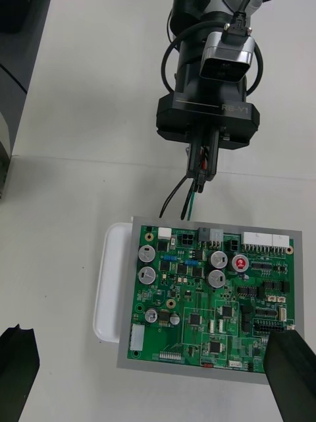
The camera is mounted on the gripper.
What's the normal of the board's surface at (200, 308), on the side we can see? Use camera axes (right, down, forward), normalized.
(-0.01, -0.20, -0.98)

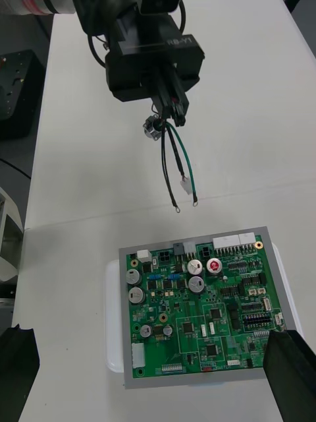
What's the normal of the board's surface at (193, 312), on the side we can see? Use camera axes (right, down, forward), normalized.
(-0.17, -0.38, -0.91)

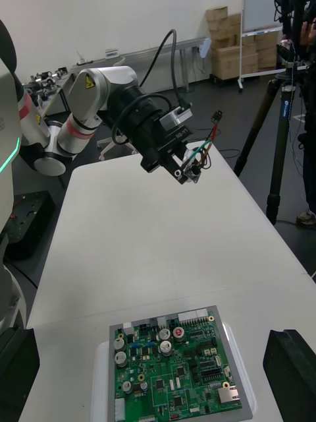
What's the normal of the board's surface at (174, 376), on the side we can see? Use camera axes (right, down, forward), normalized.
(-0.16, -0.75, -0.64)

